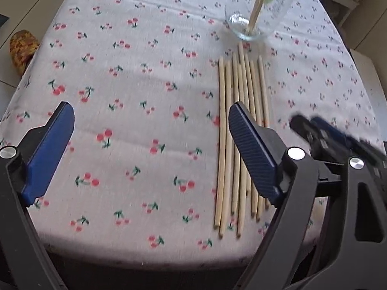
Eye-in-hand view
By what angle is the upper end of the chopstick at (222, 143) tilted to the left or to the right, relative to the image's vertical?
right by 2 degrees
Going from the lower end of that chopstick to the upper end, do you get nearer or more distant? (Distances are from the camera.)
more distant
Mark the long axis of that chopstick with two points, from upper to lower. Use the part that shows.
(221, 57) and (216, 228)
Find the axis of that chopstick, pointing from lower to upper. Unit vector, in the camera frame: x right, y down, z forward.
(0.07, -0.93, 0.36)
